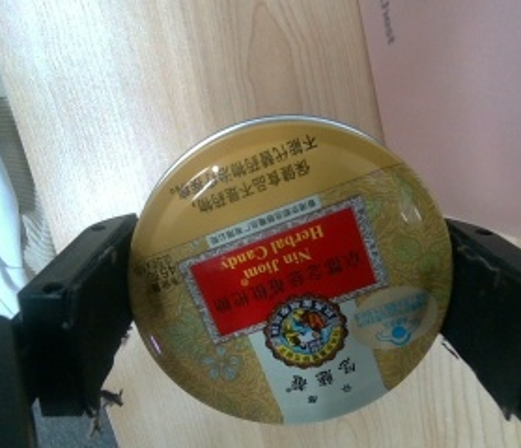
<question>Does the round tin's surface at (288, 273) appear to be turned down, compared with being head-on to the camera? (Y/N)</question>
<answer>Y</answer>
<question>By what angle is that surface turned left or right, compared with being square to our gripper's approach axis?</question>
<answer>2 degrees left</answer>
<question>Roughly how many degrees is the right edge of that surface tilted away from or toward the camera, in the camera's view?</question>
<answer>5 degrees away</answer>
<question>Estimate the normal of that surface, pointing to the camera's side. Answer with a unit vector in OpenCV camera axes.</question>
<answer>(0.02, 0.19, -0.98)</answer>
